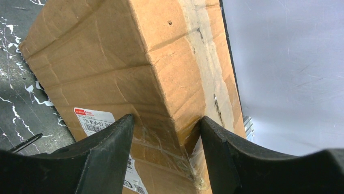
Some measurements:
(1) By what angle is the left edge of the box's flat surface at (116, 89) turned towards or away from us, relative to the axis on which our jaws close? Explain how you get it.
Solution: Normal (right, down, forward): x=-0.55, y=0.43, z=-0.72
Line between the fingertips: x=1.00, y=0.00, z=0.02
Result: Away by 34 degrees
